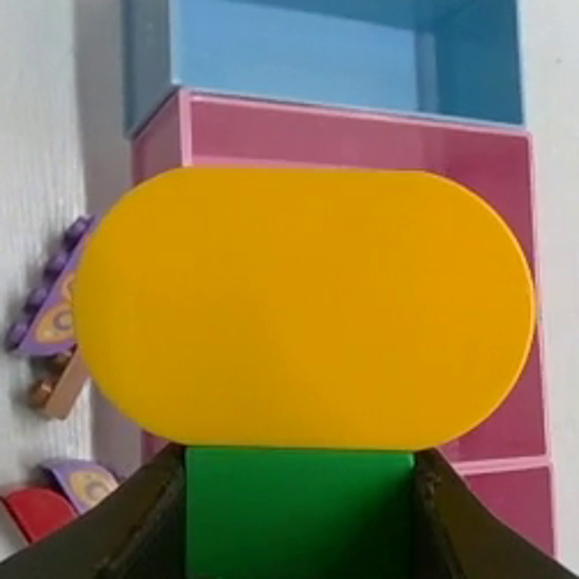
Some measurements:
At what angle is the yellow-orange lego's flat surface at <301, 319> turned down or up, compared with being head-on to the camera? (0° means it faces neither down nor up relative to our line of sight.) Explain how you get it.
Normal (right, down, forward): [-0.06, 0.01, -1.00]
Result: 2° down
